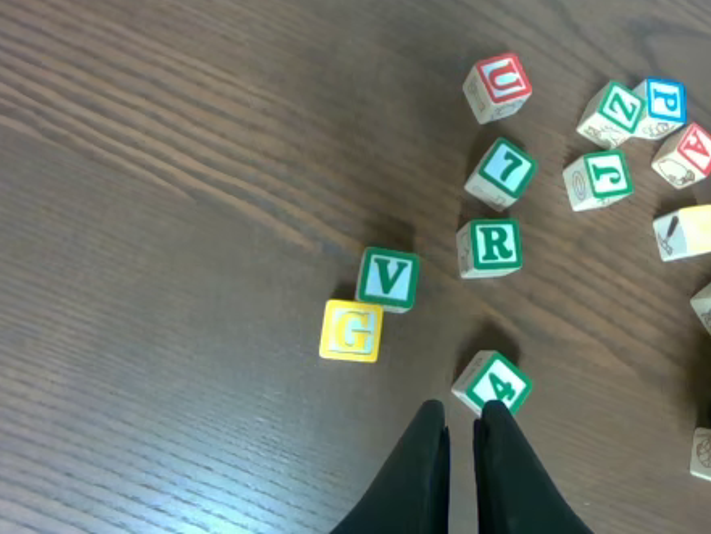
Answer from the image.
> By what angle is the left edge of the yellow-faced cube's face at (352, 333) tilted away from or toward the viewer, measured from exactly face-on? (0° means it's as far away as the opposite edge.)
Toward by 3°.
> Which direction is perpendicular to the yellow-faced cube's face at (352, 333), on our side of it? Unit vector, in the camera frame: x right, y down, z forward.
(0.06, -0.13, -0.99)
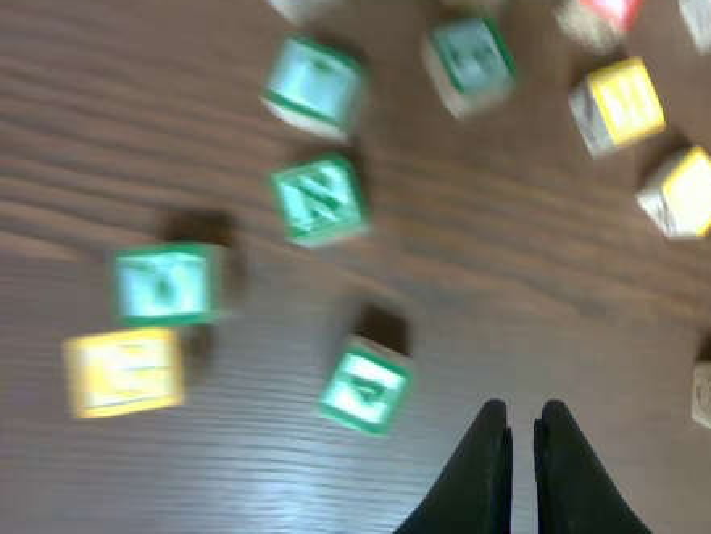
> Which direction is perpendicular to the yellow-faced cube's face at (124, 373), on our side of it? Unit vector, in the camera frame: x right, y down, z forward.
(-0.06, 0.05, -1.00)
